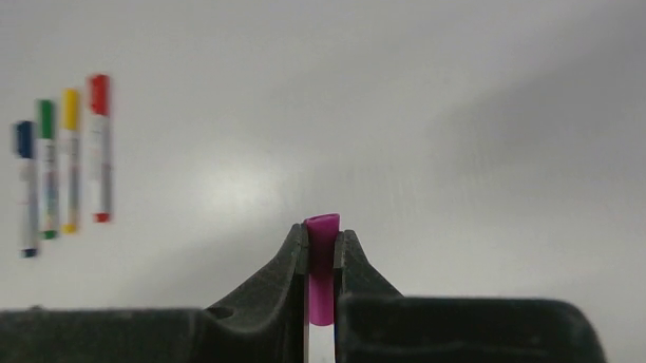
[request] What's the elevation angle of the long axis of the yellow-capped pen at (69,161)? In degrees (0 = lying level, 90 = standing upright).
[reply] 1°
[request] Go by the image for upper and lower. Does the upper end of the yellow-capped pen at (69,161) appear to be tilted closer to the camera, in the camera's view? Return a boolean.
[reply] False
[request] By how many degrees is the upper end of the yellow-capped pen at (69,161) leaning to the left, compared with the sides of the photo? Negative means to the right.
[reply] 1
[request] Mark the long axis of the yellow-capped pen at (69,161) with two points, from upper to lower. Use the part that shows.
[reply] (69,88) and (70,232)
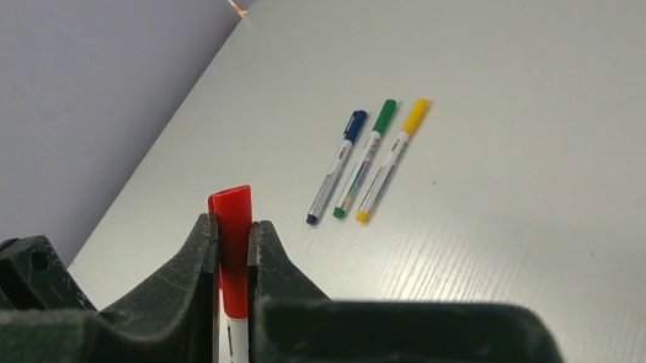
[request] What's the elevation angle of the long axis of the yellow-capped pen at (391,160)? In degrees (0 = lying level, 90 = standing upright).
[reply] 0°
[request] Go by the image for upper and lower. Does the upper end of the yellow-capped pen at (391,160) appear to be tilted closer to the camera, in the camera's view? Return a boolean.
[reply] False
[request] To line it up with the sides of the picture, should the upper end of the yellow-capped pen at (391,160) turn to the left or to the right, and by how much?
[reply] Turn it to the left by 28°
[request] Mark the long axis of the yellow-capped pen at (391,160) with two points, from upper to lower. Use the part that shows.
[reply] (424,98) and (359,220)
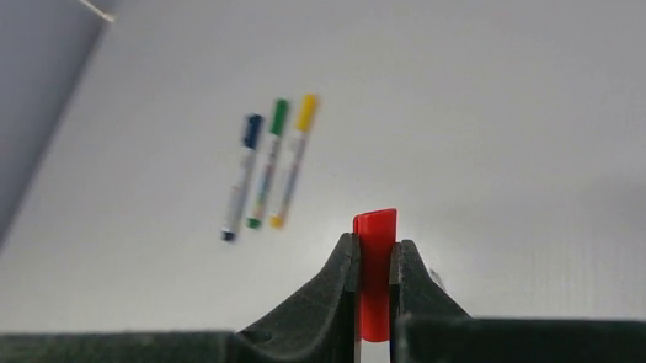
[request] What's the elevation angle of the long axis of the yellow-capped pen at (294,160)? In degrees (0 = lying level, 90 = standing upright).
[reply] 0°
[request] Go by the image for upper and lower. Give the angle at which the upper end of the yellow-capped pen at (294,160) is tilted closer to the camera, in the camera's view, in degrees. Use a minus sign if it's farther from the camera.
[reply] -22
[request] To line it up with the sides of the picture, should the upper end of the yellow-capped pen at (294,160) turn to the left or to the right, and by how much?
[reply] Turn it to the left by 14°
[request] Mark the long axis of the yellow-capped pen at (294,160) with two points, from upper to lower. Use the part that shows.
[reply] (311,93) and (277,228)
